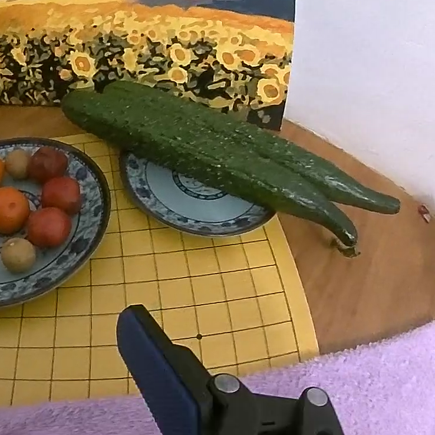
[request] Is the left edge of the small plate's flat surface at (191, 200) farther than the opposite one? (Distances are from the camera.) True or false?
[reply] False.
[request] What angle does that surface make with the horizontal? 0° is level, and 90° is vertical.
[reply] 4 degrees.
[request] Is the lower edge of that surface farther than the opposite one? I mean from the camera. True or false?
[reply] False.
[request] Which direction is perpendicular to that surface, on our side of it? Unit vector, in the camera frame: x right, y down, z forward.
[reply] (0.18, -0.65, -0.74)
